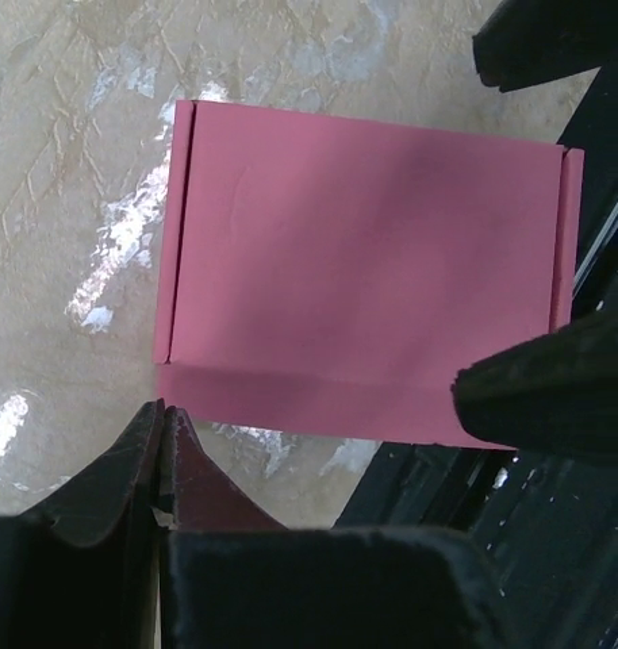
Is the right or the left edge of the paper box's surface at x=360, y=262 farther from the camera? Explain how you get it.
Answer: Normal (right, down, forward): (0.25, -0.02, -0.97)
Result: Right
